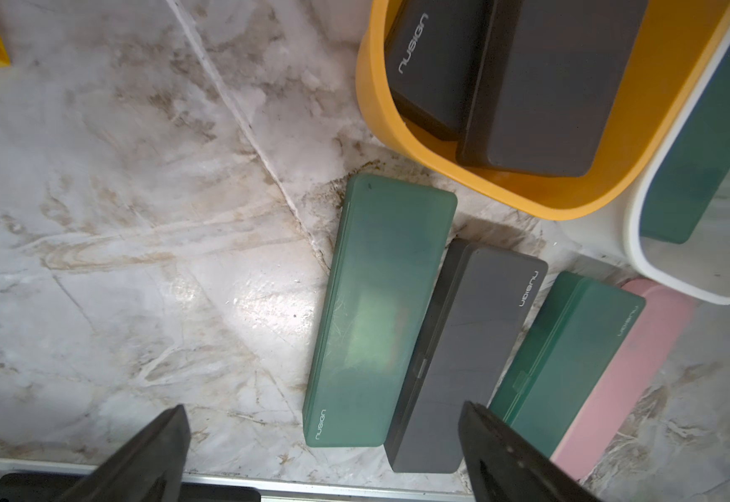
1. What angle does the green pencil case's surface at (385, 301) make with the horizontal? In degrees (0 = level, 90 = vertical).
1 degree
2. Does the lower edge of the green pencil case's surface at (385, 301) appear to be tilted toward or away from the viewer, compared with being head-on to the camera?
away from the viewer
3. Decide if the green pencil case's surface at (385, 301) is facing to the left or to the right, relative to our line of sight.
to the right
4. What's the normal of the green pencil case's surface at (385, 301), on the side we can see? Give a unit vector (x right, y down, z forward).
(0.30, 0.30, -0.90)
